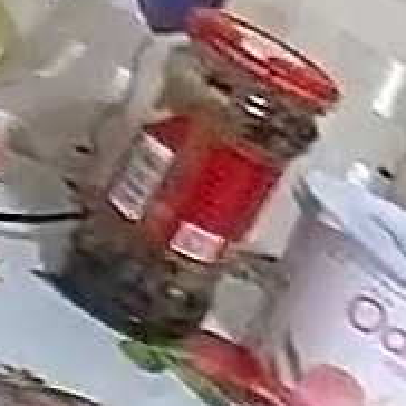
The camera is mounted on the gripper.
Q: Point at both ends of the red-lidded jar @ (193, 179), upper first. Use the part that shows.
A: (282, 40) and (104, 320)
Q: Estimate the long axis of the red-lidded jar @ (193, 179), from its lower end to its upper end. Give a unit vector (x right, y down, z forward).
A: x=0.53, y=-0.81, z=-0.26
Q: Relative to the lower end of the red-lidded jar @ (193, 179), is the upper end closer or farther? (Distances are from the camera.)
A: closer
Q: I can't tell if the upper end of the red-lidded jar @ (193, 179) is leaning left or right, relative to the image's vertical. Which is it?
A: right
